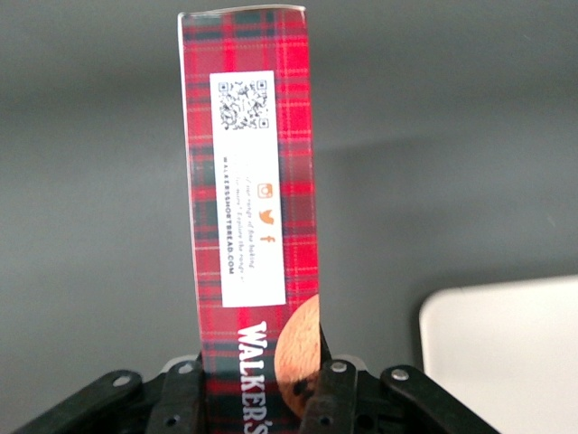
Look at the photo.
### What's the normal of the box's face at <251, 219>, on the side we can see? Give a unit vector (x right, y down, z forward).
[0.00, 0.05, -1.00]

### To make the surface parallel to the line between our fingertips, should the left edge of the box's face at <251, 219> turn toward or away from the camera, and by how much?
0°.

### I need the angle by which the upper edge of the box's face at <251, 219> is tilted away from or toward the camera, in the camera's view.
Toward by 3°.

